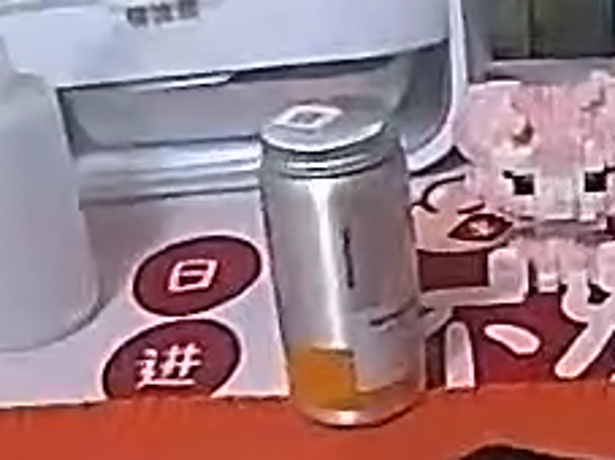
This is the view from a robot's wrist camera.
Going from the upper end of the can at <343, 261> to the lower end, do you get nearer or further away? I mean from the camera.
Further away.
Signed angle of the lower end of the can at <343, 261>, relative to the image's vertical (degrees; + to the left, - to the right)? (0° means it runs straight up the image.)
-6
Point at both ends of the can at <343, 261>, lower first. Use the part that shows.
<360, 424> and <327, 99>
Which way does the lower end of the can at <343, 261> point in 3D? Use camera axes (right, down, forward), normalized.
[0.11, 0.92, 0.39]
